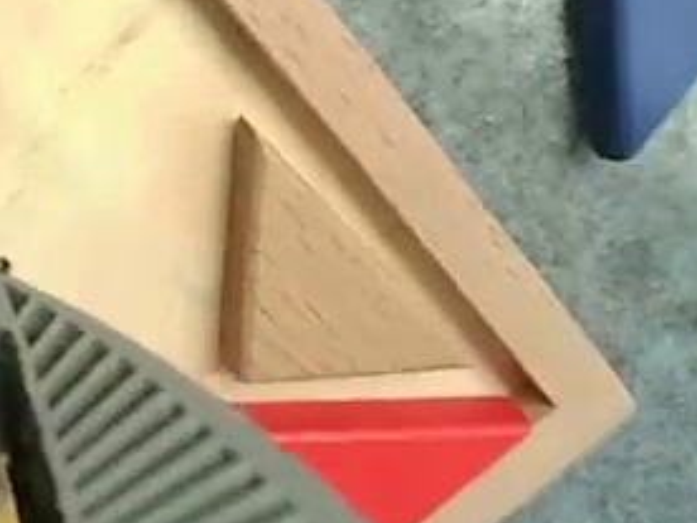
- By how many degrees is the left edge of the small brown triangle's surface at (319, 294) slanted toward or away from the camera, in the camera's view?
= 17 degrees toward.
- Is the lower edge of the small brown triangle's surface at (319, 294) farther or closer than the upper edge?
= Farther.
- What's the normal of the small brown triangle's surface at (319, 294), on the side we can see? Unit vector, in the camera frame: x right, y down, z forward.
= (0.29, 0.29, -0.91)
